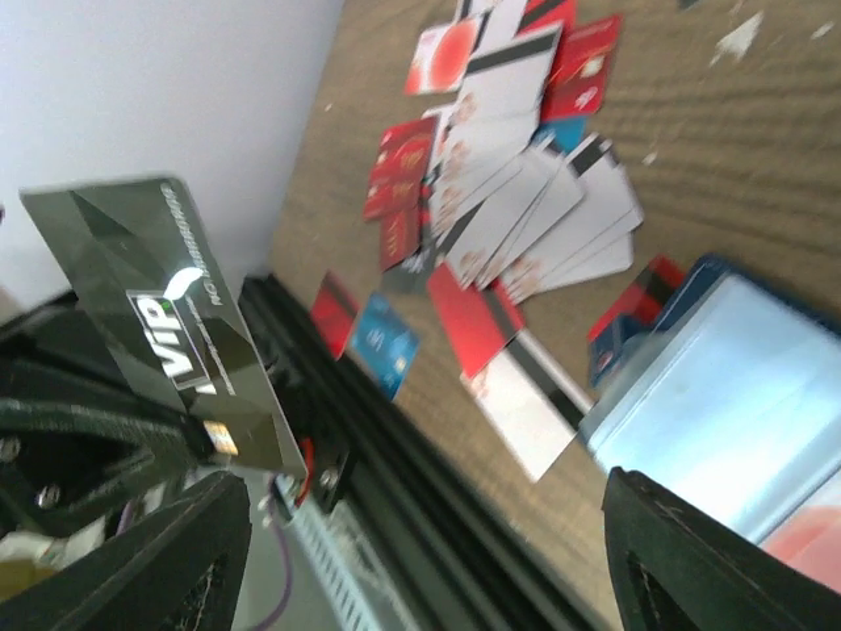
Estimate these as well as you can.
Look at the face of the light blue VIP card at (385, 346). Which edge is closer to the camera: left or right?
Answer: Right
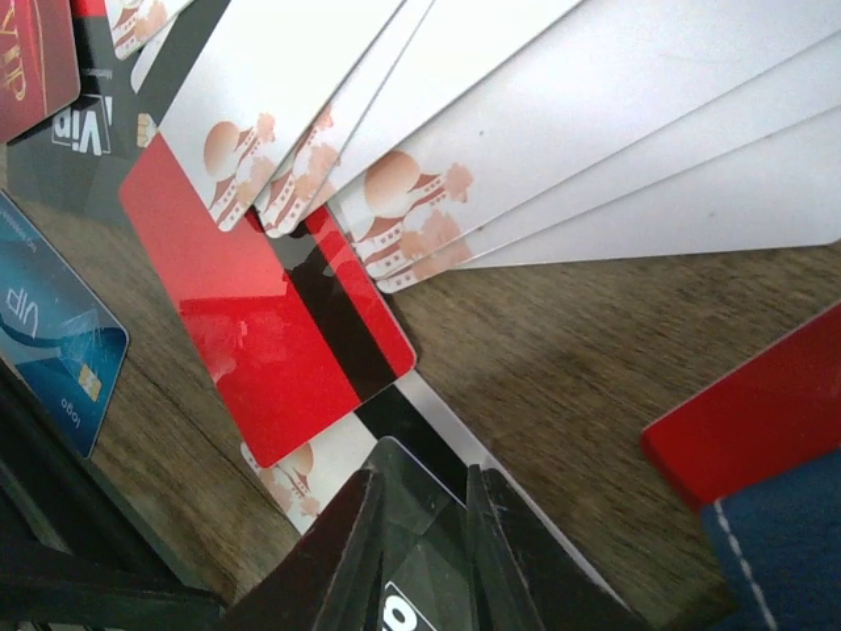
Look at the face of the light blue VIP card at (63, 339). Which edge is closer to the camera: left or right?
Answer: Right
